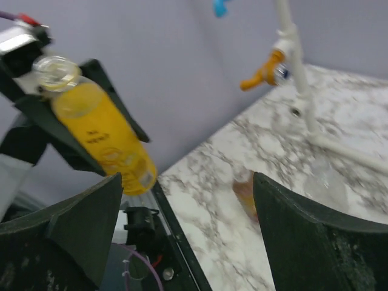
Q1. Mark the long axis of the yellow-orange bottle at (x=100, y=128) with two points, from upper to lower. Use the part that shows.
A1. (x=40, y=58) and (x=151, y=187)

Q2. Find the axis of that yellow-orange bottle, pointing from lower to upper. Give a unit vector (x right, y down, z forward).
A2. [-0.26, -0.60, -0.76]

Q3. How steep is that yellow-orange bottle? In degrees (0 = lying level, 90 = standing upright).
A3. 75 deg.

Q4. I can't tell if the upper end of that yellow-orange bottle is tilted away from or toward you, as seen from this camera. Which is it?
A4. Toward.

